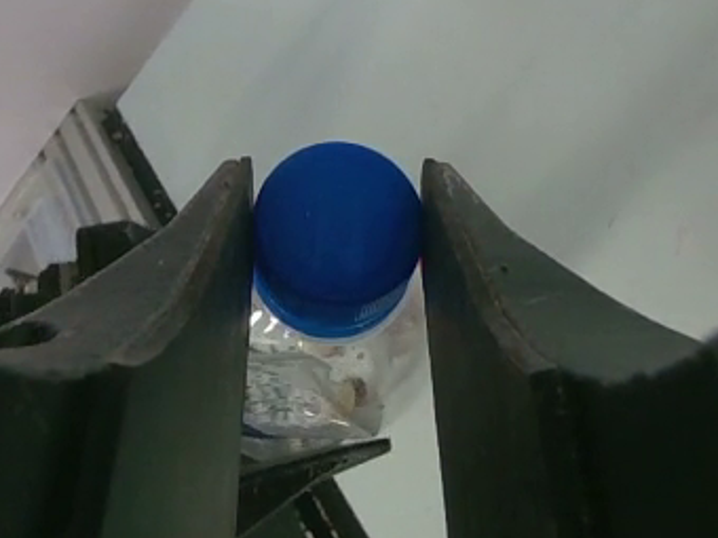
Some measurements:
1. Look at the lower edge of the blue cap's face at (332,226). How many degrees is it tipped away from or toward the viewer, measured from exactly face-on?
13 degrees toward the viewer.
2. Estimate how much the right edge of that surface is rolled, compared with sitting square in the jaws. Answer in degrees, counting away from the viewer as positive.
7
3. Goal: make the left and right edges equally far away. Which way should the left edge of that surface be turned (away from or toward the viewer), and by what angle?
Turn it 6 degrees away from the viewer.
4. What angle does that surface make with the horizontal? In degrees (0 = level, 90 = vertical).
45 degrees.
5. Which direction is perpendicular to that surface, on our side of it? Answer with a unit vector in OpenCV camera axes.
(0.13, -0.17, -0.98)
